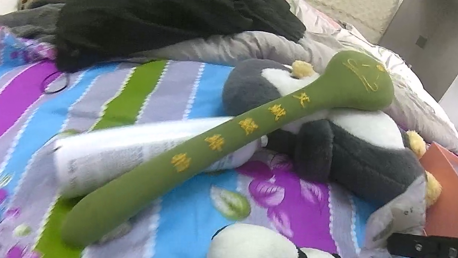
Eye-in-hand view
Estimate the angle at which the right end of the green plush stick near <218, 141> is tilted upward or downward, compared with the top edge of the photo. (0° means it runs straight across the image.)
28 degrees up.
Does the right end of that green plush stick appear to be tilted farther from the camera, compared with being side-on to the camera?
Yes.
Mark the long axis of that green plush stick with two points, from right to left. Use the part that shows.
<385, 68> and <63, 240>
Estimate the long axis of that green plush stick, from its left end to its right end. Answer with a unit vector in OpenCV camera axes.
x=0.81, y=-0.42, z=0.41
